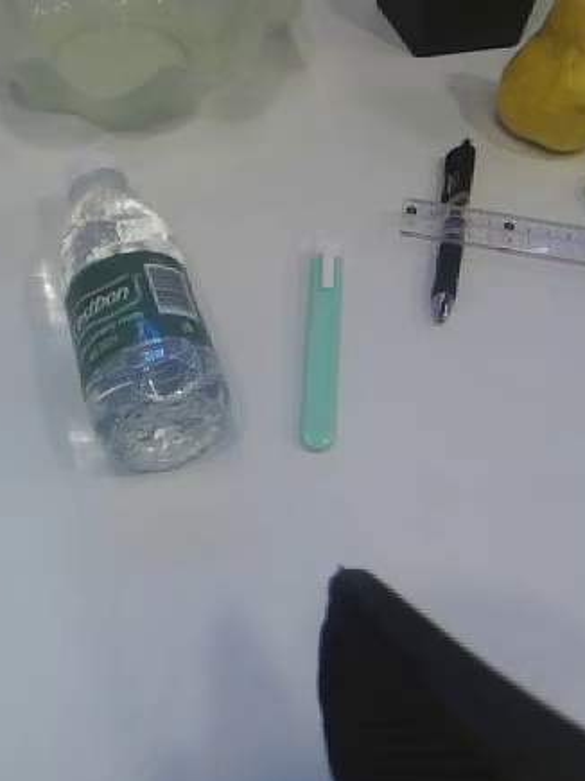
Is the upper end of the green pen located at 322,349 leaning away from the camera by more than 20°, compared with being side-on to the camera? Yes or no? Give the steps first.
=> Ends: upper 327,245; lower 317,451
Axis, lower to upper (right, down, forward): x=0.05, y=-0.79, z=0.61
Result: Yes.
